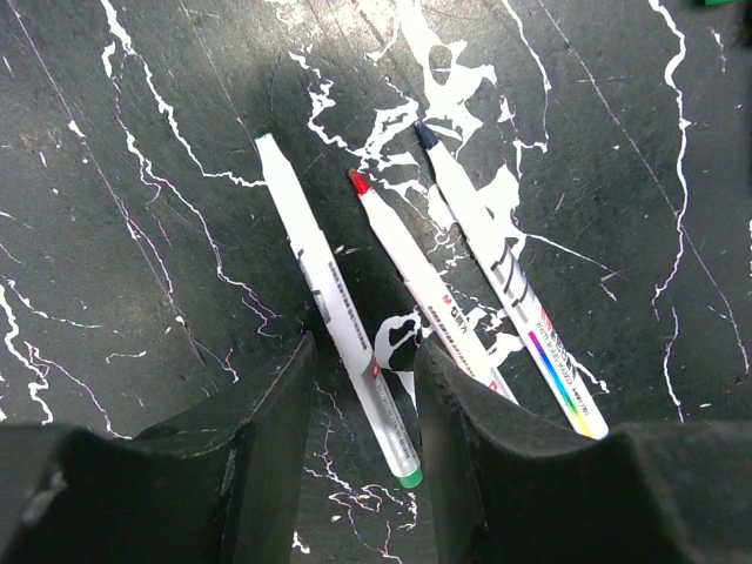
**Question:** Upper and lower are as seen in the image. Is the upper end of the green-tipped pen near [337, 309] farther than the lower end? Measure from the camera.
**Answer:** No.

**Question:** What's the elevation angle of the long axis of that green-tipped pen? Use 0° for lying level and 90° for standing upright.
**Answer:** 3°.

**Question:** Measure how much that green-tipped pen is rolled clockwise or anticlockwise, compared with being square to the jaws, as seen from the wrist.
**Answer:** Anticlockwise by 23°.

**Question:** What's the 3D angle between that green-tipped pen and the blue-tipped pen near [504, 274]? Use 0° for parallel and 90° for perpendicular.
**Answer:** 13°.

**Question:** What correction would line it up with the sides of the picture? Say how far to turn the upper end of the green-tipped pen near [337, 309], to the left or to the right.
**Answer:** Turn it right by 23°.

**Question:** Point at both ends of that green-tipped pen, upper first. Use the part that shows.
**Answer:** [261, 134] and [414, 487]

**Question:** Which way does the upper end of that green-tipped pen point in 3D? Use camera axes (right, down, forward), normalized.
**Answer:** (-0.34, -0.87, -0.35)

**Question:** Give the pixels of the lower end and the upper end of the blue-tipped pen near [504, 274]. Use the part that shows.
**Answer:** [597, 439] and [417, 123]

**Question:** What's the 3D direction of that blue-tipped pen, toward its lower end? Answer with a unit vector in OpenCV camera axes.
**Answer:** (0.54, 0.78, 0.32)

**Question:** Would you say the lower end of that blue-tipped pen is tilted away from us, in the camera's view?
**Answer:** Yes.

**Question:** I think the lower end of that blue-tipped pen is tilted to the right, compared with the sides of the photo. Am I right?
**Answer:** Yes.

